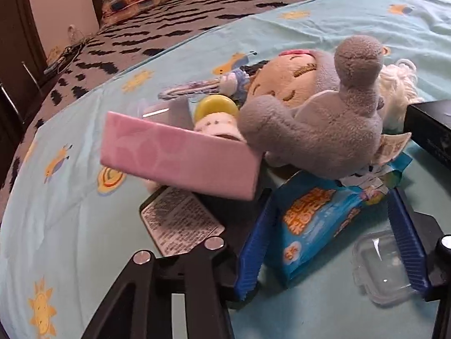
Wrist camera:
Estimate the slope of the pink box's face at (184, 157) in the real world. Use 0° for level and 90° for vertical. 54 deg
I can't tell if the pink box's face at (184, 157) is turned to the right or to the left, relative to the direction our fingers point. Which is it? right
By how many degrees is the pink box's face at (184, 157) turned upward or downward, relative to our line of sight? 6 deg down
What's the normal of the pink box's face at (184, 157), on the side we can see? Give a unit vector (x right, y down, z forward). x=-0.01, y=0.15, z=-0.99
